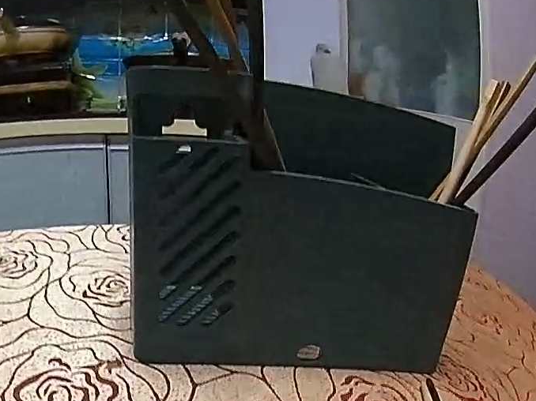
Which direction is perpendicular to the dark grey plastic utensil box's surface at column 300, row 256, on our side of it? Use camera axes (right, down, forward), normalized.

[0.28, 0.23, -0.93]

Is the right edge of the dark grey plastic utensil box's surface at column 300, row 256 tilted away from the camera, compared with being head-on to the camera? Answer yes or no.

Yes.

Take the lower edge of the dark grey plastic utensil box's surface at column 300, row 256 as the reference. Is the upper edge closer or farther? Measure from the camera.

Closer.

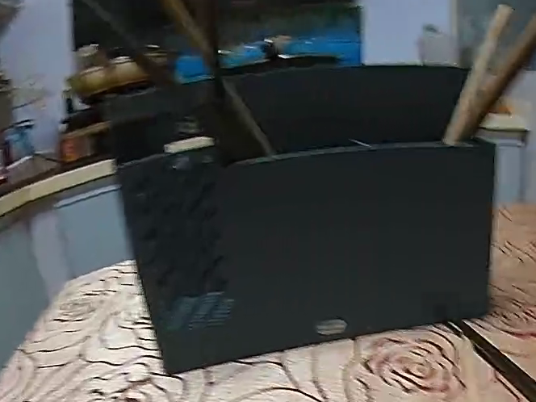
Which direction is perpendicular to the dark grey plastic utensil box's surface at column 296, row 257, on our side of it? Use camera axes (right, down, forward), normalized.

[0.06, 0.20, -0.98]

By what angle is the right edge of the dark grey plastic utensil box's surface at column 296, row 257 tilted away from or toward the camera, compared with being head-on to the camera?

Away from the camera by 7 degrees.

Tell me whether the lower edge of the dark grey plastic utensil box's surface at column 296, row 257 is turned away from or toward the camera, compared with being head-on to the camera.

Away from the camera.

